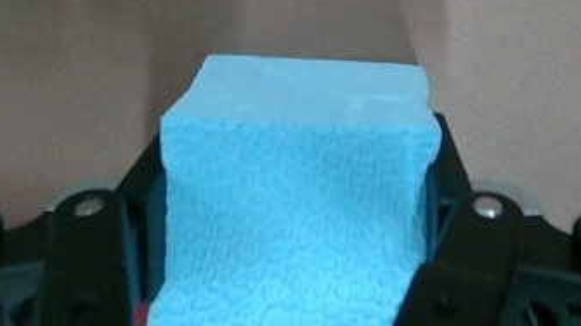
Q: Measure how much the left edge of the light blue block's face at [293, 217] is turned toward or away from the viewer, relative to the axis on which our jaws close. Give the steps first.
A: Normal (right, down, forward): (0.00, 0.39, -0.92)
Line between the fingertips: (1.00, 0.00, -0.09)
Result: toward by 5 degrees
